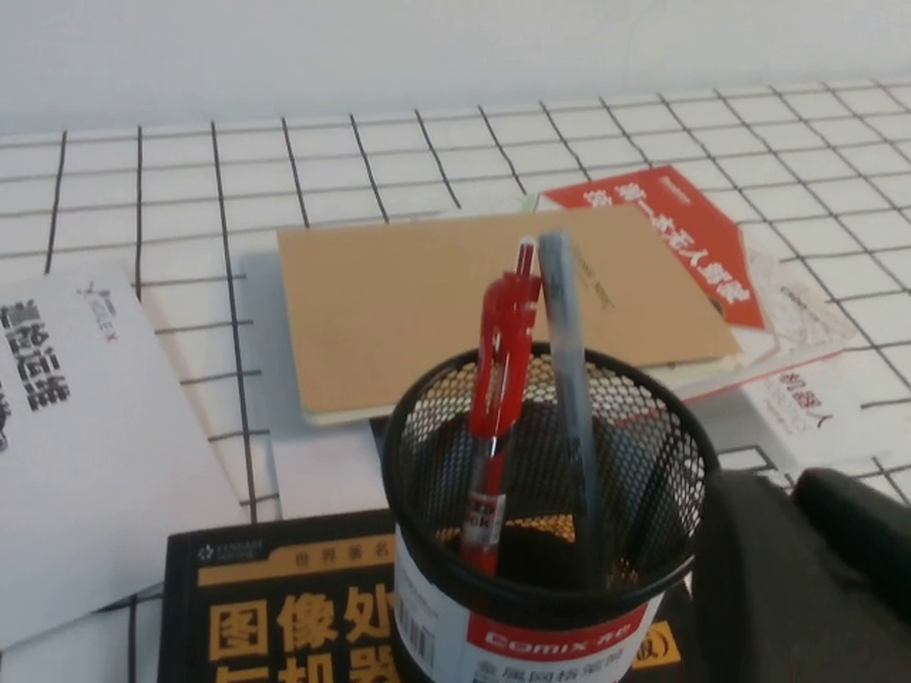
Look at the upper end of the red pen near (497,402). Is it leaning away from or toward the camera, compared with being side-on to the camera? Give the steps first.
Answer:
Ends: upper (518,238); lower (474,570)
Axis, lower to upper (right, down, forward): x=0.12, y=-0.98, z=-0.15
Result: Toward.
